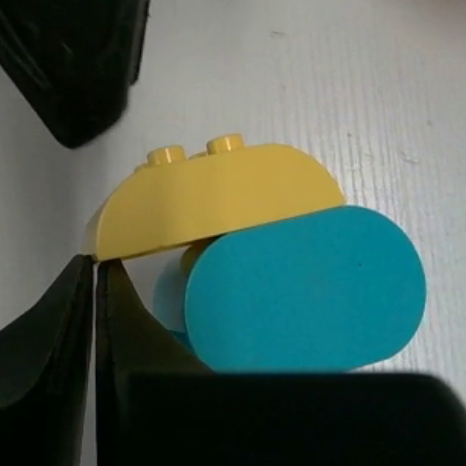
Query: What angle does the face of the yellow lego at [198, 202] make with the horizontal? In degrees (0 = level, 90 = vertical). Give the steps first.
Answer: Normal (right, down, forward): (0.32, -0.11, -0.94)
Up: (0.04, -0.12, -0.99)
Result: 17 deg
